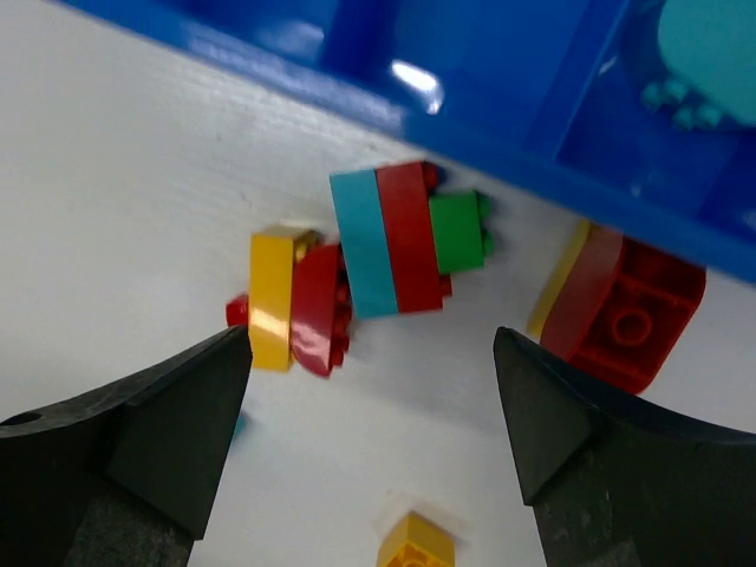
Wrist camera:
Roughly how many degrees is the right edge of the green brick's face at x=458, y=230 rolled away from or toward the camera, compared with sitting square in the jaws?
3 degrees toward
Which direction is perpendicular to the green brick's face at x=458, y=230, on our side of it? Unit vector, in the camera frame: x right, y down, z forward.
(-0.07, 0.24, -0.97)
